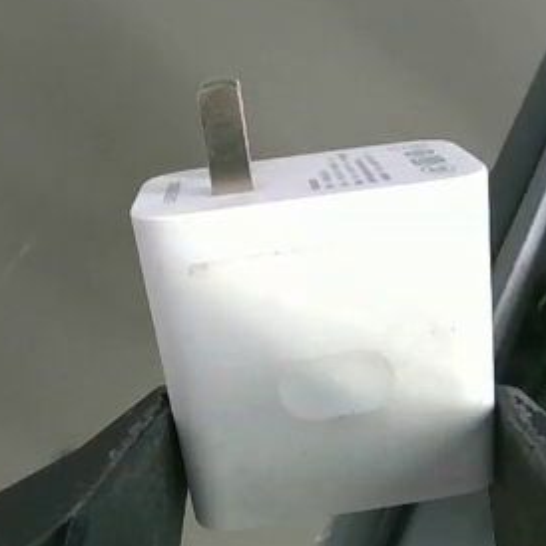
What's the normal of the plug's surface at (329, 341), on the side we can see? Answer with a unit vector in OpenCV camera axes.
(0.02, 0.35, -0.94)

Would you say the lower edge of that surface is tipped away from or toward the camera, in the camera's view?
Away from the camera.

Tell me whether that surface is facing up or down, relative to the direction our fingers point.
Up.

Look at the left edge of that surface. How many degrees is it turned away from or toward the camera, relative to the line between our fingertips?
6 degrees toward the camera.

